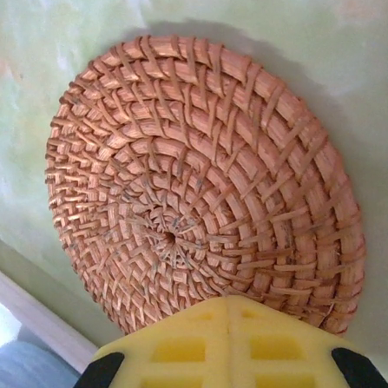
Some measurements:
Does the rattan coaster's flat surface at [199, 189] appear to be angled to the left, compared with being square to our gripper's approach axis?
yes

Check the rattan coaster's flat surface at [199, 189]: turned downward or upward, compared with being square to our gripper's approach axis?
up

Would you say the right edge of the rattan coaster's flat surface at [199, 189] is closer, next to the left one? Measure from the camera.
yes

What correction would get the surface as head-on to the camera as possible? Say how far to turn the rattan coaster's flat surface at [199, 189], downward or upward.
turn it up by 20°

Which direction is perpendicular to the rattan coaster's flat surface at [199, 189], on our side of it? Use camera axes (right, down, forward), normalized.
x=-0.55, y=0.30, z=-0.78

